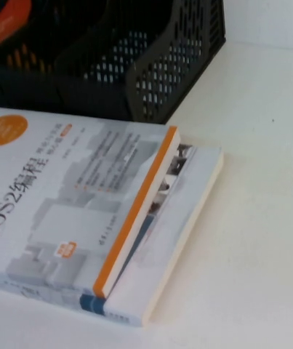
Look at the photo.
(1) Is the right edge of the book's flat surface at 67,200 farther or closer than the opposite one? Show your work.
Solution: Normal (right, down, forward): [-0.19, -0.68, -0.71]
Result: Closer
